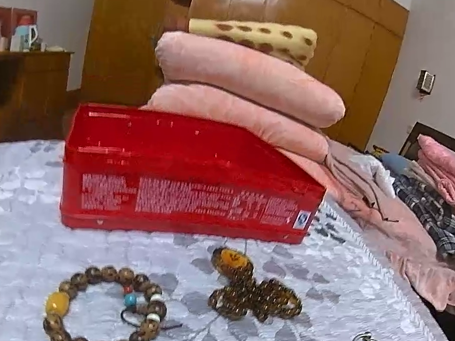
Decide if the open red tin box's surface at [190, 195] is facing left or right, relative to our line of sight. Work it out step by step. Normal (right, down, forward): x=0.35, y=0.37, z=-0.86
Result: Right
